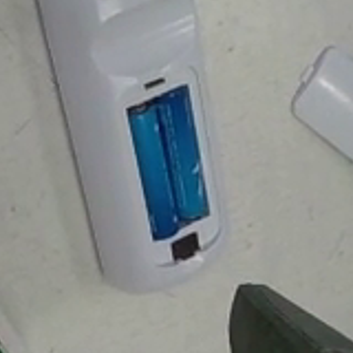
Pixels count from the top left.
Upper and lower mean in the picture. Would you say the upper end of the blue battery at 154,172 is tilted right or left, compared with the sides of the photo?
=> Left
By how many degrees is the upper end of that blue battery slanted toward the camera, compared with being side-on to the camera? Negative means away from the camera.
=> 25
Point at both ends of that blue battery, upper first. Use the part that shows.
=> 141,105 and 167,238
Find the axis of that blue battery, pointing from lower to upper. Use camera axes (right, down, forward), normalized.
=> (-0.17, -0.89, -0.43)
